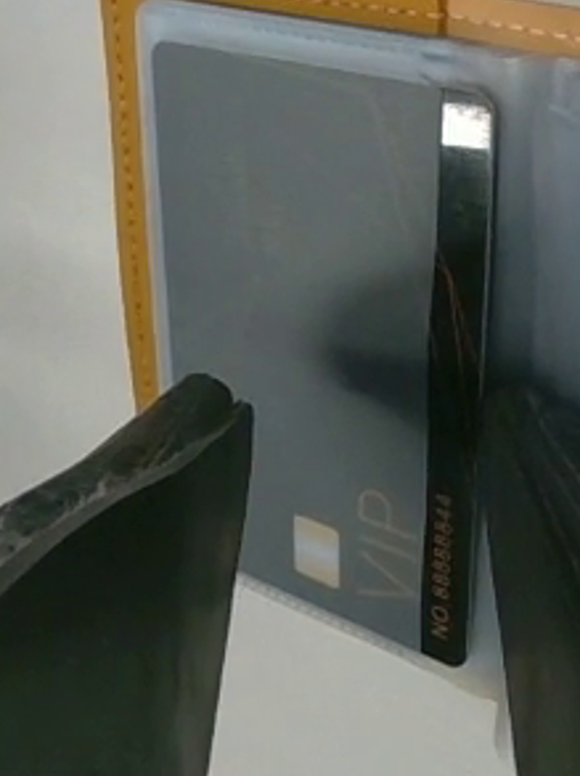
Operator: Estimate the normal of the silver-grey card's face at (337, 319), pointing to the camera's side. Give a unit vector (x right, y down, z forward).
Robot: x=-0.68, y=0.37, z=-0.64
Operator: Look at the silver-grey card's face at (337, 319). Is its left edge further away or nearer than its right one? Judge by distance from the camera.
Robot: Further away
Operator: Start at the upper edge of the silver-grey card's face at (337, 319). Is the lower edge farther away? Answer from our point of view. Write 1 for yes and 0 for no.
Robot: 1
